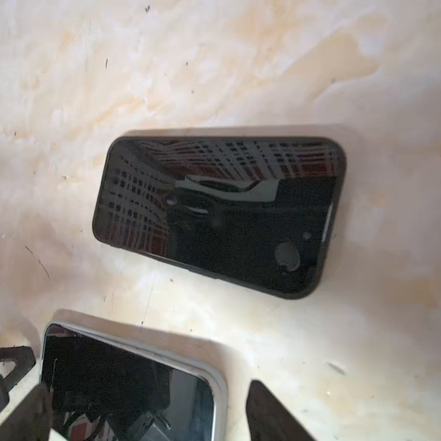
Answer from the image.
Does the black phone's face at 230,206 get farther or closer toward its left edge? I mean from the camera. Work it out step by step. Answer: Normal (right, down, forward): [-0.35, -0.14, -0.93]
Result: Farther.
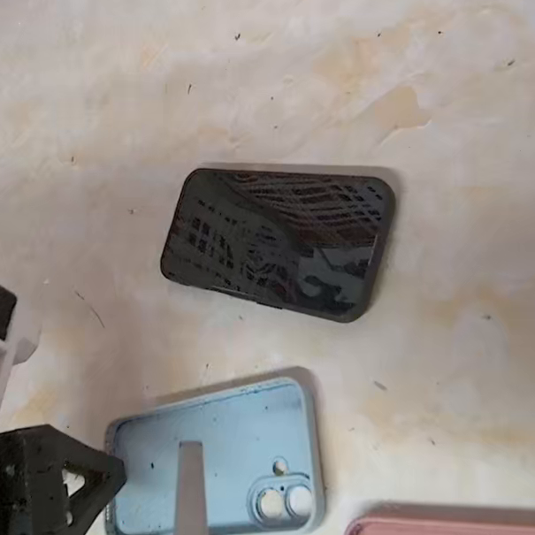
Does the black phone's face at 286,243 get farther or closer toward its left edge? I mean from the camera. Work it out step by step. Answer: Normal (right, down, forward): [-0.55, -0.26, -0.79]
Result: Farther.
